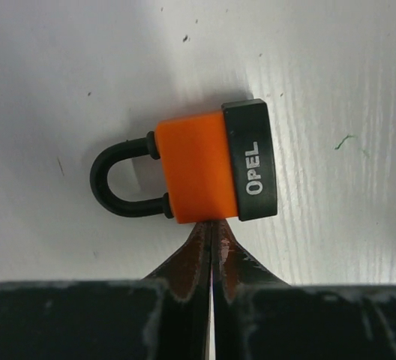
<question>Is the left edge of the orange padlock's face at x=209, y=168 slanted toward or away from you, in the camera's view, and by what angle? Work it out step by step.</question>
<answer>Normal (right, down, forward): x=-0.05, y=0.26, z=-0.97
Result: away from me by 1°</answer>
